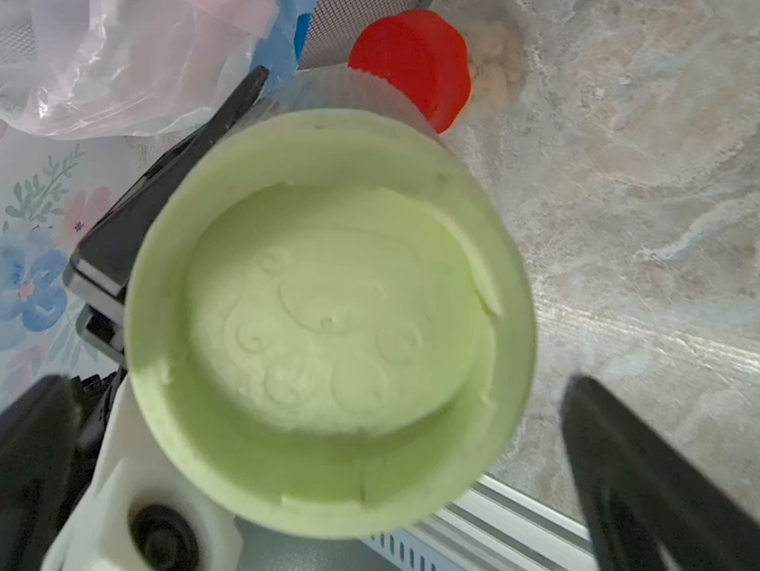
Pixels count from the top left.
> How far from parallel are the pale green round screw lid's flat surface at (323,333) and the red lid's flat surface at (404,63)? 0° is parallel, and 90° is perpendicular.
33°
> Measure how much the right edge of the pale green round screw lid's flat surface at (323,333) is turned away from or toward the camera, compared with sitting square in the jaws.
5° toward
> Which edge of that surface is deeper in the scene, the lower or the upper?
lower
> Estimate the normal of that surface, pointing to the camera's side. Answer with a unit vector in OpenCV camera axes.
(0.01, 0.45, -0.89)
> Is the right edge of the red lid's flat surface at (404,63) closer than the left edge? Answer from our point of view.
yep
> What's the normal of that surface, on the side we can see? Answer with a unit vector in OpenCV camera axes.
(-0.54, 0.36, -0.76)
